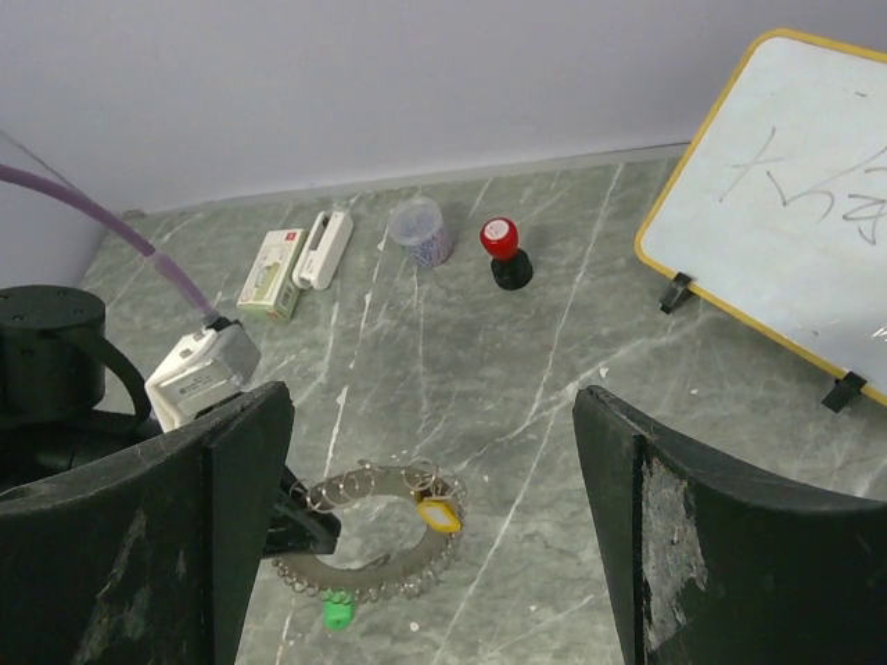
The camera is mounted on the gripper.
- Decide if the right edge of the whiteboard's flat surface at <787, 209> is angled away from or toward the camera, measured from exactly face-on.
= Toward the camera
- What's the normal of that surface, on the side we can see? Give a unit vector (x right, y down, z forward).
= x=-0.66, y=0.00, z=-0.75
